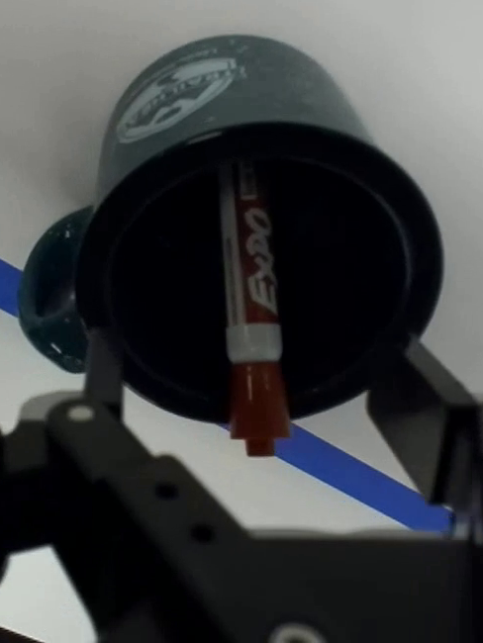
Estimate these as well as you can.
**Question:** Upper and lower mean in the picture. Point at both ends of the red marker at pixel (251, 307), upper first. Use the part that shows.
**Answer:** (241, 160) and (260, 455)

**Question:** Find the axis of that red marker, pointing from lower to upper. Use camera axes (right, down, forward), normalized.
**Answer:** [-0.06, -0.99, 0.11]

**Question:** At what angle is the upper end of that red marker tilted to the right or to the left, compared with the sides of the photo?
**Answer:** 4 degrees left

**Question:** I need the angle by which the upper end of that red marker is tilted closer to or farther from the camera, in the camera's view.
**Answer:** 7 degrees farther

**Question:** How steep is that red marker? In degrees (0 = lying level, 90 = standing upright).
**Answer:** 45 degrees

